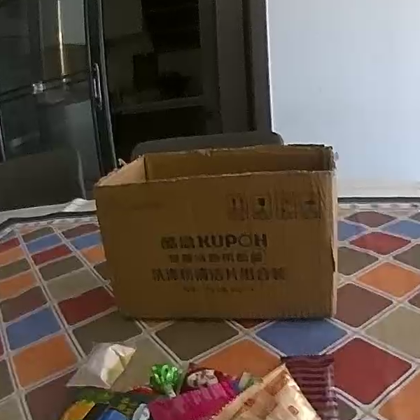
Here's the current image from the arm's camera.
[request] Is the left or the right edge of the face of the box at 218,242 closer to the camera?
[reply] The right edge
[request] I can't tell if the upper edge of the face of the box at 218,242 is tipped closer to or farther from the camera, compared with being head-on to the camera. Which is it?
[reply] Closer to the camera
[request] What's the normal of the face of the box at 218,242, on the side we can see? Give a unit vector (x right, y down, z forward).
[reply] (-0.23, 0.33, -0.92)
